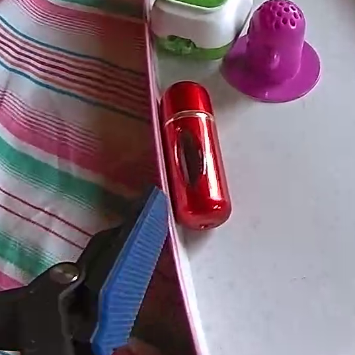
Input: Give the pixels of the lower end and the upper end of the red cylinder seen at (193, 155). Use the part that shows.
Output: (207, 228) and (180, 81)
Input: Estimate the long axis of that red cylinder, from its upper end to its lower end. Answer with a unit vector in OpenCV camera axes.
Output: (0.14, 0.90, -0.40)
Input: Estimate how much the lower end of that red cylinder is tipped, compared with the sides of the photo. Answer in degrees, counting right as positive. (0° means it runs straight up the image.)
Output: 10
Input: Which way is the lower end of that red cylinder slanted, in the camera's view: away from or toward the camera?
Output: toward
